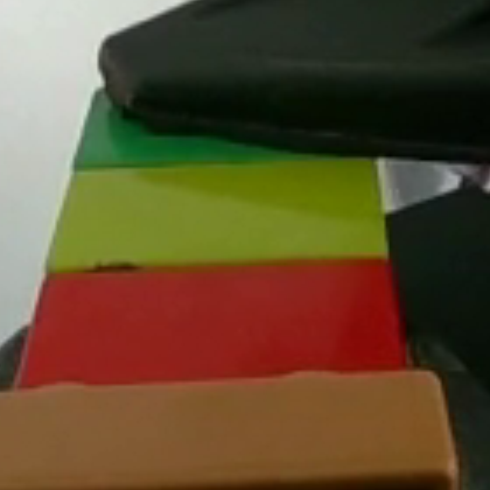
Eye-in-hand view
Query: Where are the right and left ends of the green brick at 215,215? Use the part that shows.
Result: 384,209 and 45,222
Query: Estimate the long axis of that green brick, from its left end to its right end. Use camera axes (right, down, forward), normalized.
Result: (1.00, -0.04, 0.00)
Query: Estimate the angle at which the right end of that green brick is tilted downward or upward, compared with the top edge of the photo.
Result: upward by 2°
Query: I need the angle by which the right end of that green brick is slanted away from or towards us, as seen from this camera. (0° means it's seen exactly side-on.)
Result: towards us by 1°
